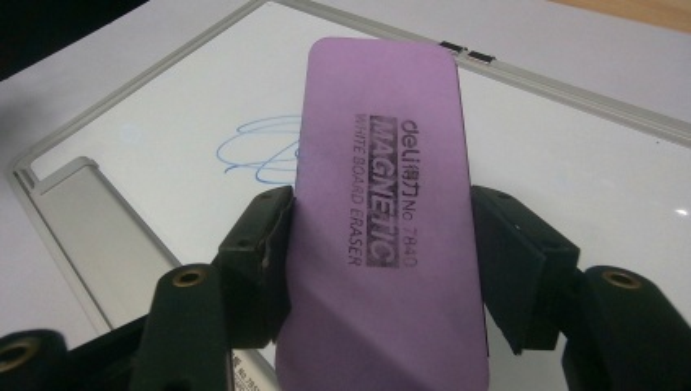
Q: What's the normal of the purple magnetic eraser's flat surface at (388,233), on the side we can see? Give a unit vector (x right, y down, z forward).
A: x=-0.01, y=-0.36, z=-0.93
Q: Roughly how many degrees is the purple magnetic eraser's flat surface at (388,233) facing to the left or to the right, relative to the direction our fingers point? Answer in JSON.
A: {"direction": "left", "degrees": 1}
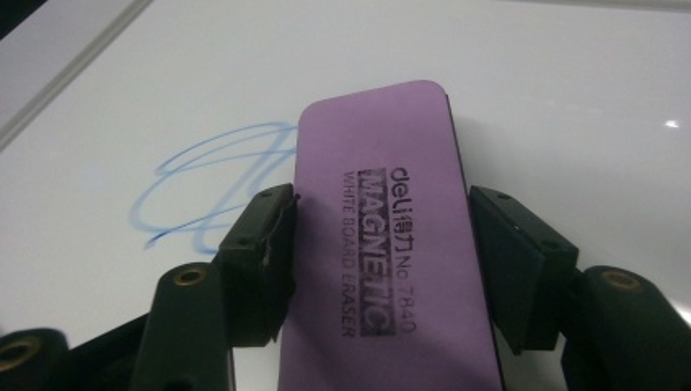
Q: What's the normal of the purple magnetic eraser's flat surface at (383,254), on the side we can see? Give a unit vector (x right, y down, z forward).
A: x=-0.24, y=-0.42, z=-0.87
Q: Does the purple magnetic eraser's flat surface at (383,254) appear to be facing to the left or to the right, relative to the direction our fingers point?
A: Left
